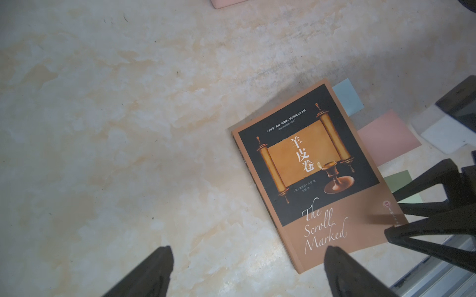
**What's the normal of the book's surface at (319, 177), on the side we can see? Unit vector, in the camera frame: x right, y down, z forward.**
x=-0.18, y=-0.01, z=-0.98

